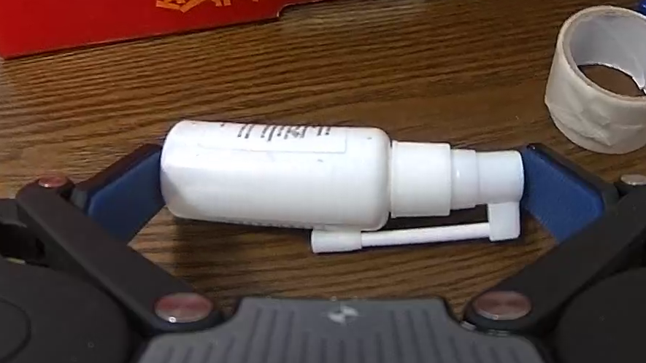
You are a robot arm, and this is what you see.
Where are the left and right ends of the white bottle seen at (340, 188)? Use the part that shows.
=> (160, 160) and (521, 203)
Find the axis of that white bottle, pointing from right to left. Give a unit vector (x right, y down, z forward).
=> (-0.99, -0.12, -0.01)
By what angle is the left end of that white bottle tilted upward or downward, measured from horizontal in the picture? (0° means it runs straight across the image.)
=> Upward by 7 degrees.
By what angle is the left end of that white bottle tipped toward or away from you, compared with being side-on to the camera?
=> Toward me by 3 degrees.
